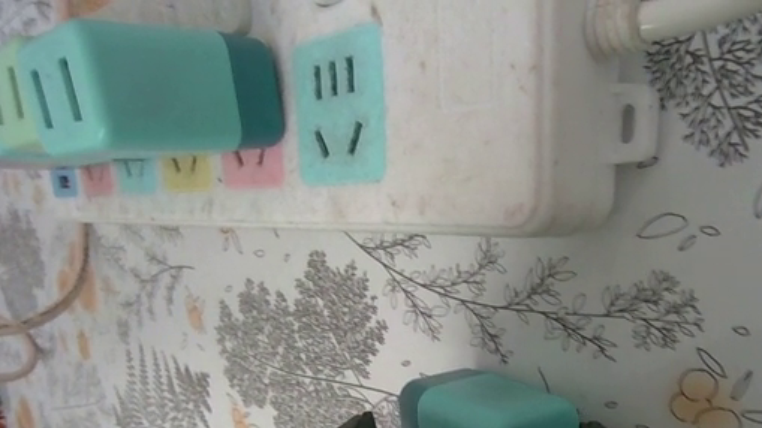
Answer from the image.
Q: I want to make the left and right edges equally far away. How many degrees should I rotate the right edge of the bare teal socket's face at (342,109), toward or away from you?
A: Turn it away from me by 52°
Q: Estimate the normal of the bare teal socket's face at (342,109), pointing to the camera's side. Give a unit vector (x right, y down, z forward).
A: x=-0.75, y=0.04, z=-0.66
